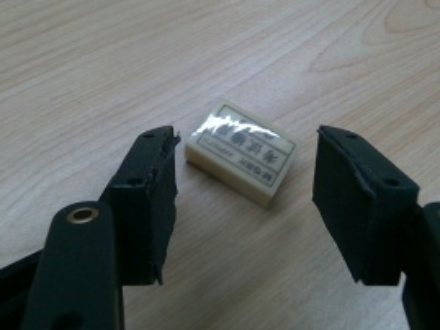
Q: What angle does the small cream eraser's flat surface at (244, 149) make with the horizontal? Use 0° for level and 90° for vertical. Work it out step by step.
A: Normal (right, down, forward): x=0.14, y=-0.28, z=-0.95
Up: x=0.08, y=-0.38, z=-0.92
Result: 7 deg
